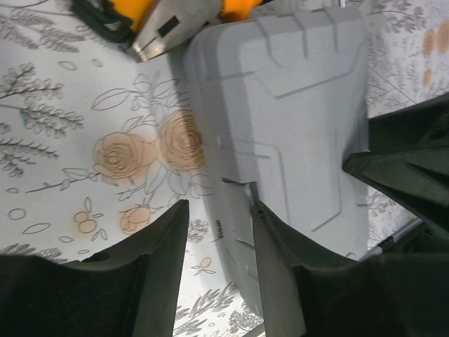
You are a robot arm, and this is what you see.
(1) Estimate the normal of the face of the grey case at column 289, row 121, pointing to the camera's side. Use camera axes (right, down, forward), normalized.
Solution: [0.54, 0.20, -0.82]
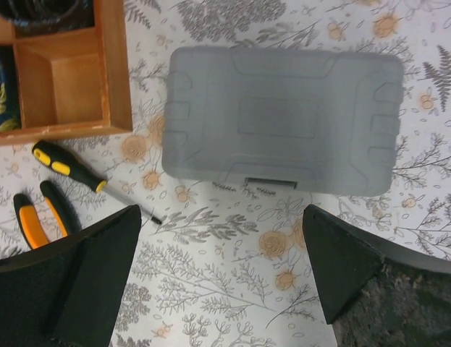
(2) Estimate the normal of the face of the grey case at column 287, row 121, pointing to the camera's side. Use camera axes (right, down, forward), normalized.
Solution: [-0.11, 0.02, -0.99]
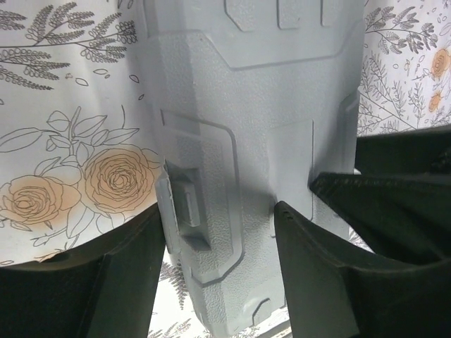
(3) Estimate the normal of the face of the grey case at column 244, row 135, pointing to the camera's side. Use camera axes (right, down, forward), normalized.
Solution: [0.48, 0.29, -0.83]
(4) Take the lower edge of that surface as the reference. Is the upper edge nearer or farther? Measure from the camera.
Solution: Nearer.
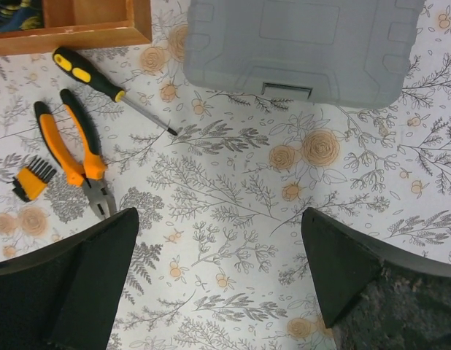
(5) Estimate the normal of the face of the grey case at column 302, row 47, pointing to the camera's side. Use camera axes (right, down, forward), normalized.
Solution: [-0.11, 0.14, -0.98]
